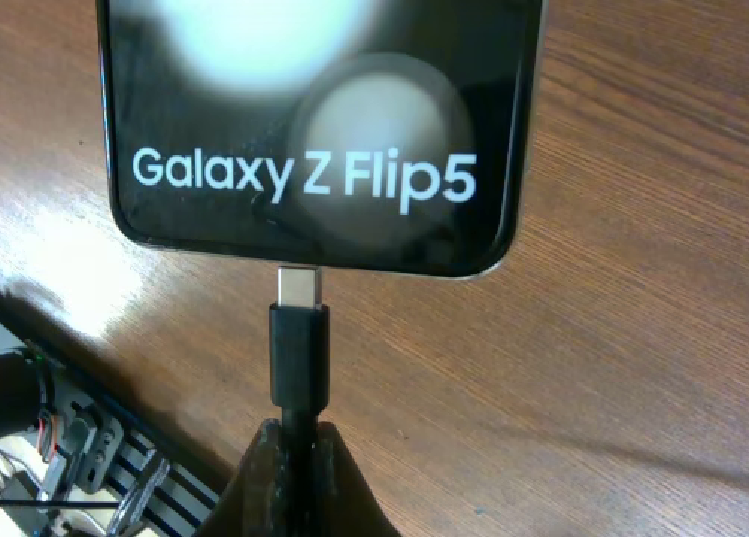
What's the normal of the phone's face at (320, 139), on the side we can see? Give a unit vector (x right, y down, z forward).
[-0.16, 0.21, -0.96]
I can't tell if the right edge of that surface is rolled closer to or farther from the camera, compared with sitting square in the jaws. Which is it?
Closer to the camera
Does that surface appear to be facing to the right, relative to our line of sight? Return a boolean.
False
